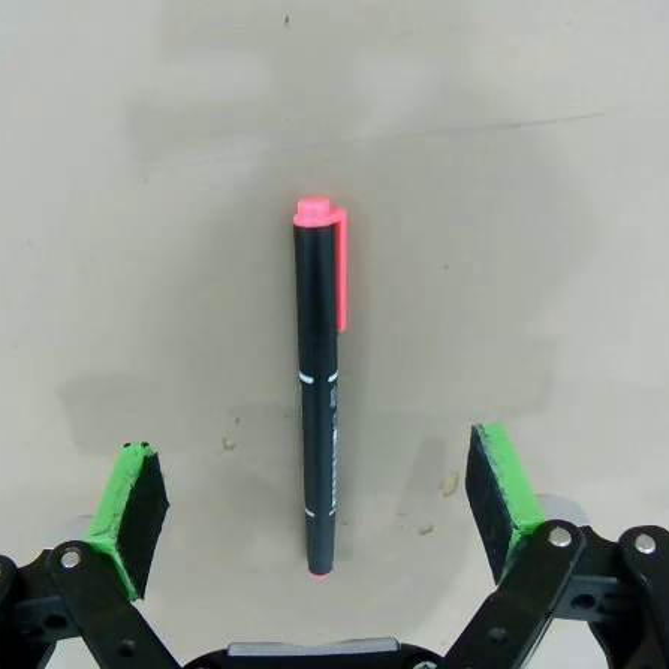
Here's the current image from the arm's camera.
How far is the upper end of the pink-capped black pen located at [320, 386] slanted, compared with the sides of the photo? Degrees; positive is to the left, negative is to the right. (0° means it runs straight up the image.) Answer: 0
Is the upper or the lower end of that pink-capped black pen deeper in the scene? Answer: lower
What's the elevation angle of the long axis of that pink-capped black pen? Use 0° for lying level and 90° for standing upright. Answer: 0 degrees
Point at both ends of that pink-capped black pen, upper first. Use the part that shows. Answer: [319, 198] and [320, 575]
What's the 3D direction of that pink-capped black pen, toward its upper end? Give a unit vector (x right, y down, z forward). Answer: x=0.01, y=-0.90, z=-0.43
